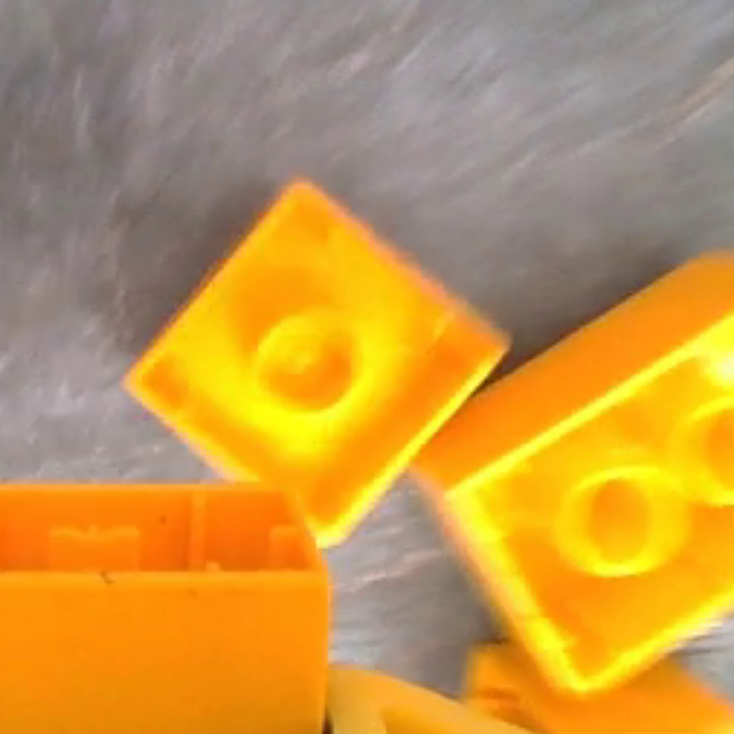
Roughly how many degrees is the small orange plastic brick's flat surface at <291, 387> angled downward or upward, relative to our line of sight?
9 degrees down.
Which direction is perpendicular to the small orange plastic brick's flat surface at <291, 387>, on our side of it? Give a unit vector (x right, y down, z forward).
x=0.11, y=0.13, z=-0.98
